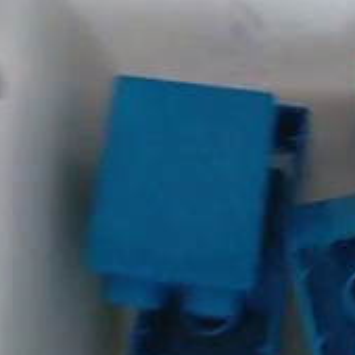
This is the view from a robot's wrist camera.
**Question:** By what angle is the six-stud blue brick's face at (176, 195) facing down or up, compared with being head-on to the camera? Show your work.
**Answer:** Normal (right, down, forward): (-0.10, -0.25, -0.96)
Result: Up by 13 degrees

